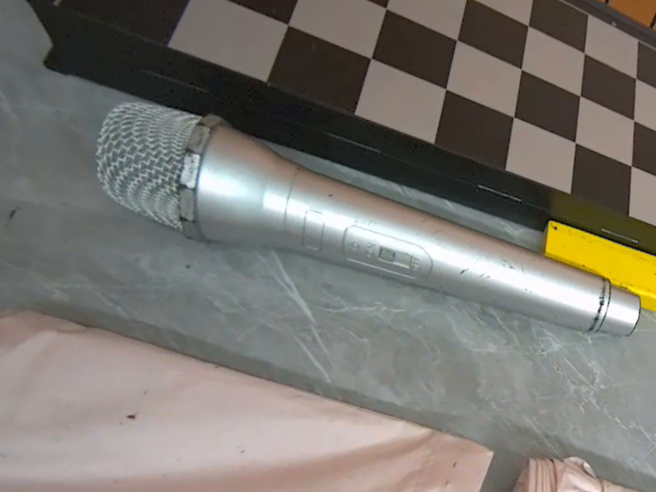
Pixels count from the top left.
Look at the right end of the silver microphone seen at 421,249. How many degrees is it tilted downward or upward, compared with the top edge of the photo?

18° downward.

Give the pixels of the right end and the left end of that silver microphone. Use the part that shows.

639,318 and 97,146

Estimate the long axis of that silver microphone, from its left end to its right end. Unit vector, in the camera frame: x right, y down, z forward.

(0.97, 0.24, -0.09)

